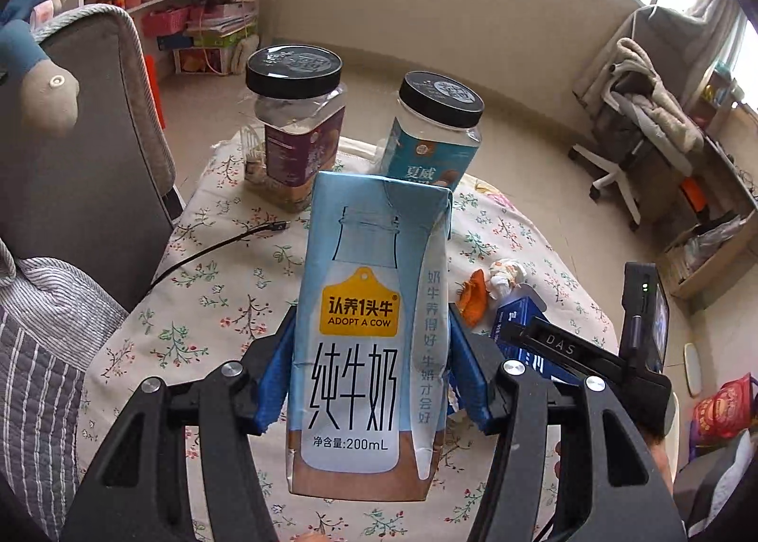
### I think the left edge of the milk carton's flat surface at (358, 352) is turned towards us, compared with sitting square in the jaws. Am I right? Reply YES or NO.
YES

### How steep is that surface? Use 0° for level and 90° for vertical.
21 degrees.

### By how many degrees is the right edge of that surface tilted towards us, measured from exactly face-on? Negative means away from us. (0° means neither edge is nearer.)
-7

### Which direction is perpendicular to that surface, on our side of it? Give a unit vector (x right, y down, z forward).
[0.19, -0.15, -0.97]

